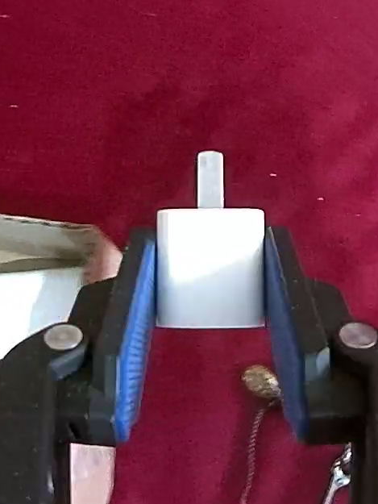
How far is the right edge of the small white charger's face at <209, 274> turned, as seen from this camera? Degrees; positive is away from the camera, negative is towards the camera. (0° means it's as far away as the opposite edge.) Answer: 3
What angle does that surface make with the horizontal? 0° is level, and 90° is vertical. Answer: 16°.
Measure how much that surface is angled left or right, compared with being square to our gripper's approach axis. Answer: 4° right.
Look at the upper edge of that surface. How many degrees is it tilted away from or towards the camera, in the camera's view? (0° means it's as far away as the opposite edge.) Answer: 9° towards the camera.
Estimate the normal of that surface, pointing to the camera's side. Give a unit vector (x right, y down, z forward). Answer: [0.01, 0.12, -0.99]
